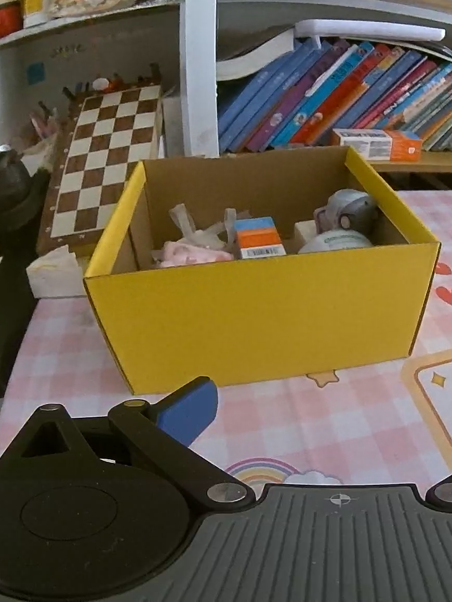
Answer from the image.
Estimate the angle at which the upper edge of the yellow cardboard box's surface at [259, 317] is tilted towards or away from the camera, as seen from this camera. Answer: 43 degrees towards
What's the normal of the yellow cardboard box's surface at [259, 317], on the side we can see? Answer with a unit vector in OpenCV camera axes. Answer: x=0.05, y=0.64, z=-0.76
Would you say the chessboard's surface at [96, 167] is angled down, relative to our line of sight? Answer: No
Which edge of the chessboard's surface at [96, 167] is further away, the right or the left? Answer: Left
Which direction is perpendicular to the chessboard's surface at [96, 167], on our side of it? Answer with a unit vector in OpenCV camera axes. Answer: x=-0.07, y=-0.36, z=-0.93
